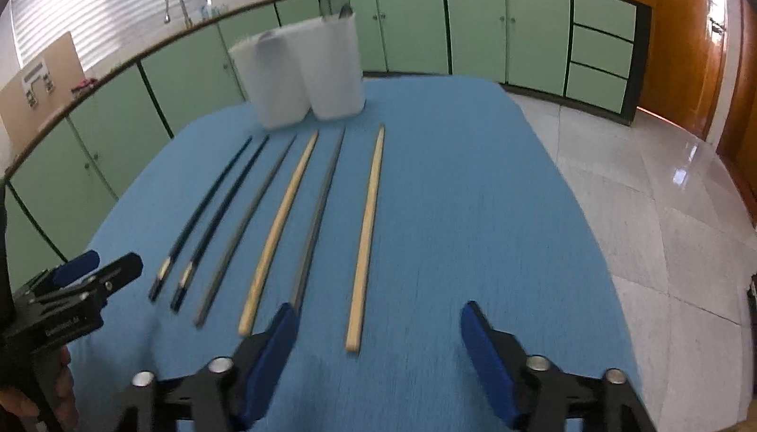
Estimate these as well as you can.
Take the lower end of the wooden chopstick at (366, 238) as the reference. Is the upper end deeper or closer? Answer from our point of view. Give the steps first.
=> Ends: upper (381, 124); lower (351, 352)
Axis, lower to upper (right, down, forward): [0.07, -0.70, 0.71]
Result: deeper
